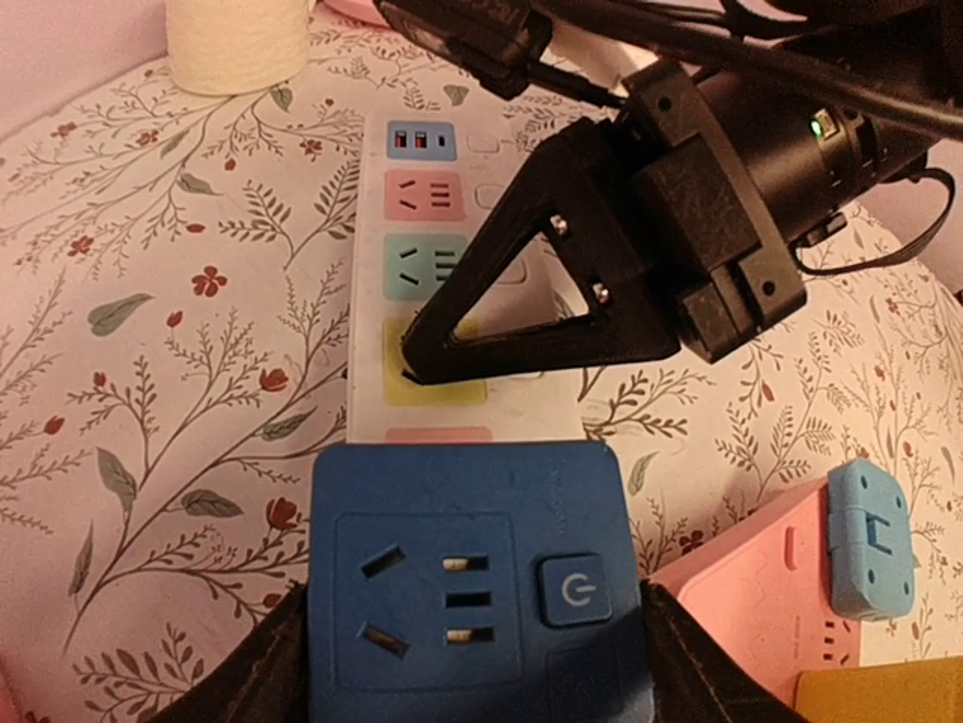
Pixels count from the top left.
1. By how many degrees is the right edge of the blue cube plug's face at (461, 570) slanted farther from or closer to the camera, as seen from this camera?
Farther from the camera by 7°.
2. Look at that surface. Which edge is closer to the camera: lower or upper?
The lower edge.
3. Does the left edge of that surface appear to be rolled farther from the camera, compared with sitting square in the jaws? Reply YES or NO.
NO
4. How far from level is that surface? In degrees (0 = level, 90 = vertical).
5°.
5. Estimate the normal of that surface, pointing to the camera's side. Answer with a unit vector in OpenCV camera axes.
x=0.15, y=-0.55, z=-0.82
